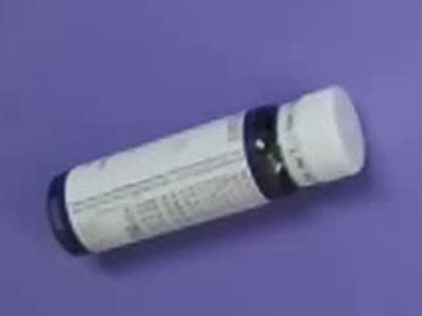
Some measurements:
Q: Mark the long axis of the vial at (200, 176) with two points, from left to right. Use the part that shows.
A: (50, 225) and (360, 124)
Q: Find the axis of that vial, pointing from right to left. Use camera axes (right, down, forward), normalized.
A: [-0.91, 0.29, 0.29]
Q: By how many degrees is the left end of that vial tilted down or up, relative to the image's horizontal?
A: 18 degrees down.
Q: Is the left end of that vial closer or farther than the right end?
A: Farther.
